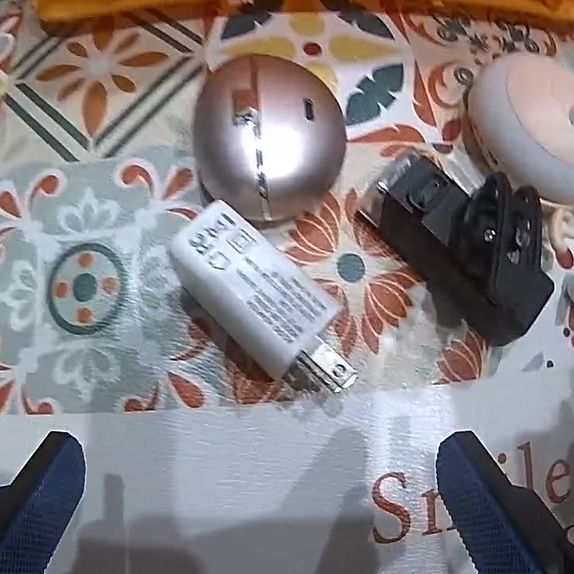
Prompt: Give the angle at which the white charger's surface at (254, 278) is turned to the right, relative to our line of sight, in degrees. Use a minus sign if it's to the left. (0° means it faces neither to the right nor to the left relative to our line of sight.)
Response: 0

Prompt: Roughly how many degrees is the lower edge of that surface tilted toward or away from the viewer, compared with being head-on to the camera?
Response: toward the viewer by 19°

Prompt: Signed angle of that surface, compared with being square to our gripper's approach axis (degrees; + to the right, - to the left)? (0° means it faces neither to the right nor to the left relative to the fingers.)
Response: 0

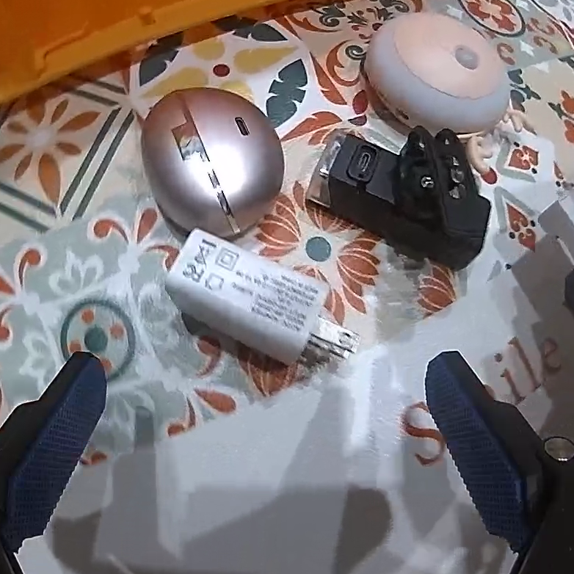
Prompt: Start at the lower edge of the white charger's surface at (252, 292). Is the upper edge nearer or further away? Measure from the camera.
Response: further away

